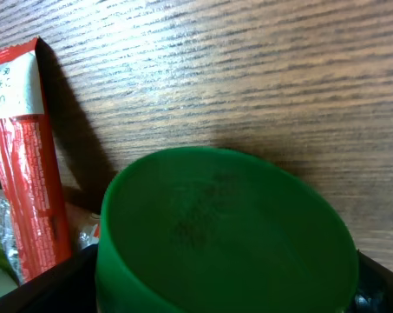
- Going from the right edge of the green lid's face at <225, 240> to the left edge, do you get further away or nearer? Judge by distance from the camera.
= Nearer
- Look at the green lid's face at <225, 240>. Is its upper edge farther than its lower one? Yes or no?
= Yes
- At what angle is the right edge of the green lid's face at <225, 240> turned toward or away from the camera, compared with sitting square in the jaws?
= 12° away
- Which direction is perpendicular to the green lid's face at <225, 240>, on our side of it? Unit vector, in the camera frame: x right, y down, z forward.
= (0.16, -0.74, -0.65)
